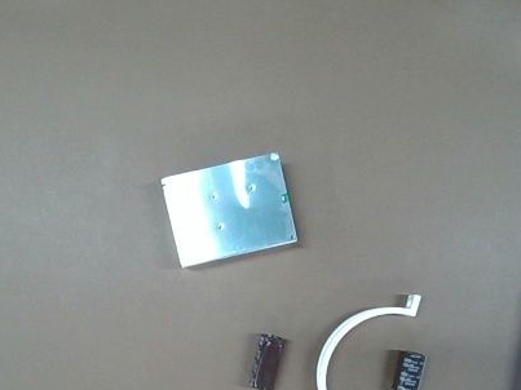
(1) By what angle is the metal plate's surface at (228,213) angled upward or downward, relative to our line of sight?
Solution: up by 5°
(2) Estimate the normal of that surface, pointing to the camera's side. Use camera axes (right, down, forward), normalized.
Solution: [0.05, -0.12, -0.99]
